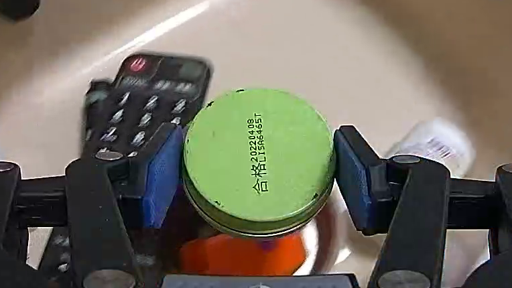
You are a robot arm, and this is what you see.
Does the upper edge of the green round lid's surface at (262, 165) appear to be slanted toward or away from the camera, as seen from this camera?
away
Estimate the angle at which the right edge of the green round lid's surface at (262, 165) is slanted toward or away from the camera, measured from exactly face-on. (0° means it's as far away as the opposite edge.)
0°
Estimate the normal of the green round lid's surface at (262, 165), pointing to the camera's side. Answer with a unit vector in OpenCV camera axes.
(0.00, -0.43, -0.90)
